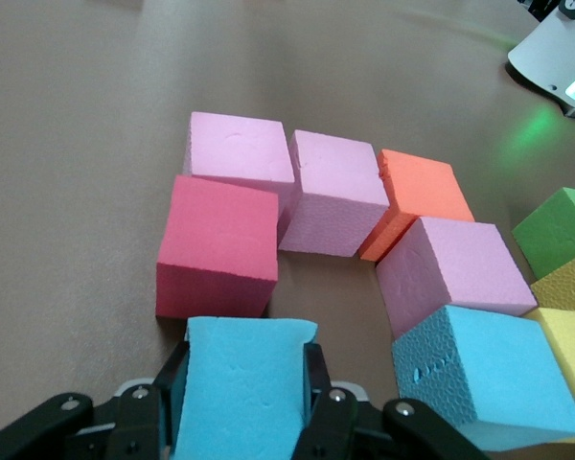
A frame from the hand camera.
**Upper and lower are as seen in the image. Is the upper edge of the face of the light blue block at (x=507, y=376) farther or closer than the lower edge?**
farther

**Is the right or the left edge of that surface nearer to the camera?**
left

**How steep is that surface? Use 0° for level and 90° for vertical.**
1 degree

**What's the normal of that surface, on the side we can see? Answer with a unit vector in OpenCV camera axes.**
x=0.27, y=-0.59, z=-0.76

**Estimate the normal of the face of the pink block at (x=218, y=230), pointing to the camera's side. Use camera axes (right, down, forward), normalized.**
x=0.29, y=-0.59, z=-0.76

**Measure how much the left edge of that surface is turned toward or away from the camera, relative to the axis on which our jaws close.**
toward by 15 degrees

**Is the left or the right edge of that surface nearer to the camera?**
left

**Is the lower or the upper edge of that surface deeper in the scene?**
upper

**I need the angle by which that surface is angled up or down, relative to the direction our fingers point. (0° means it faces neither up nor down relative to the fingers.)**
up by 42 degrees

